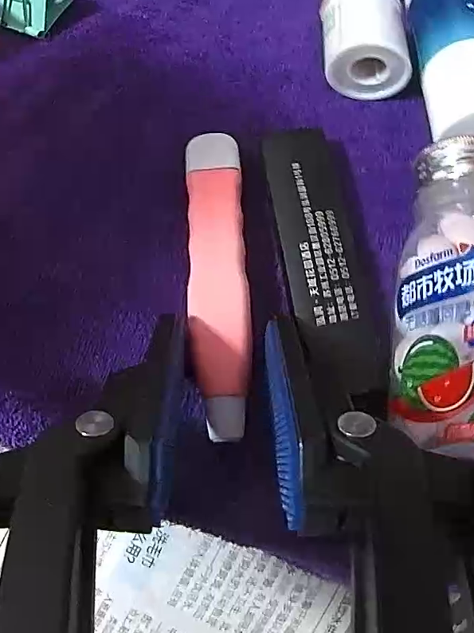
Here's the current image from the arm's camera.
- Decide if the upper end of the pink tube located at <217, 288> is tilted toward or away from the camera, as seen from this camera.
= Away.
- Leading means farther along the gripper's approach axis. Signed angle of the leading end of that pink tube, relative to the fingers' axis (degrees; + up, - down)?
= 48
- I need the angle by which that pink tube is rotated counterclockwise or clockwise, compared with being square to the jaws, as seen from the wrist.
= 4° counterclockwise.
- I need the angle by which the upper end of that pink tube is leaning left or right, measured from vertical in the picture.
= 3° left.
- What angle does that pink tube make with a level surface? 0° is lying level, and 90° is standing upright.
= 0°.
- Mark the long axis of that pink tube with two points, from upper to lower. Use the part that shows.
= <211, 133> and <225, 442>
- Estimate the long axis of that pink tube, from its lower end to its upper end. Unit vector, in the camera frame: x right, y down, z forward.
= x=-0.06, y=-0.97, z=0.24
